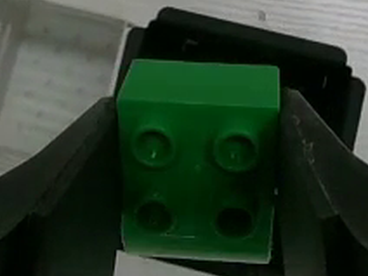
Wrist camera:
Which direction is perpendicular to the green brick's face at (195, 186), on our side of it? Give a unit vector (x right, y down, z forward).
[-0.07, 0.40, -0.91]
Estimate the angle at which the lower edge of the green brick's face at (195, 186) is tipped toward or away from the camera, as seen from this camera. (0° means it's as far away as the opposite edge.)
28 deg away
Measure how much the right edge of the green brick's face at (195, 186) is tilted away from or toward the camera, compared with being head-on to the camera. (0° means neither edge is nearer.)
3 deg toward
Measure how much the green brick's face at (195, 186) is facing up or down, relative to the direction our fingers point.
36 deg up
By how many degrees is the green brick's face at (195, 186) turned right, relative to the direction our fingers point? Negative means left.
0
